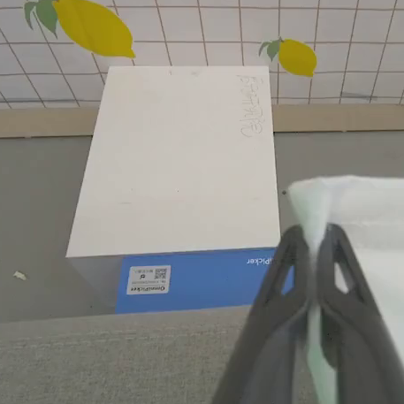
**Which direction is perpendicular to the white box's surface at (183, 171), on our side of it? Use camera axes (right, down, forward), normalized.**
[-0.13, -0.54, -0.83]

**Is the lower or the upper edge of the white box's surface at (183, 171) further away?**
upper

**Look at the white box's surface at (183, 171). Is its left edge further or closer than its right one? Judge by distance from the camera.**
further

